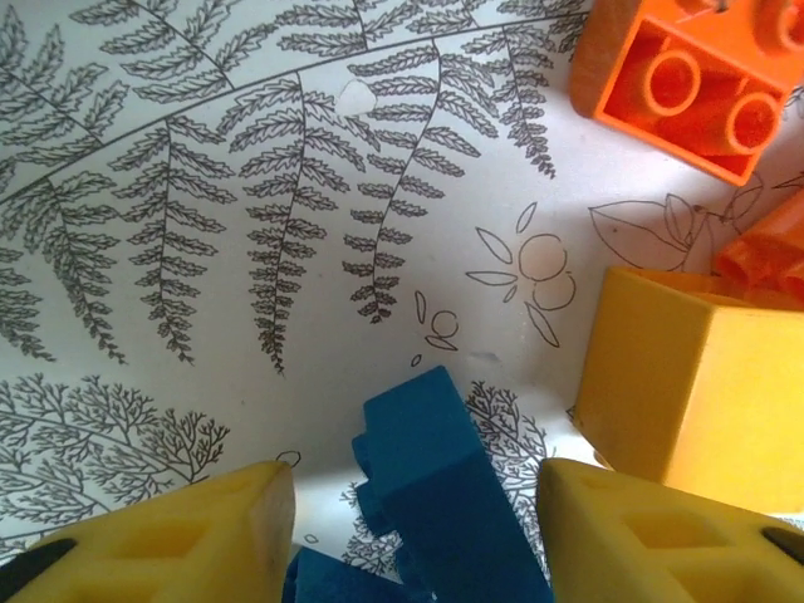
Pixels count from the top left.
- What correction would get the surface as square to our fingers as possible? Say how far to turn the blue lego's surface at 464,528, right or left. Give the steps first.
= Normal (right, down, forward): x=0.12, y=0.28, z=-0.95
Fingers: x=0.01, y=-0.43, z=0.90
Result: turn it left by 8 deg
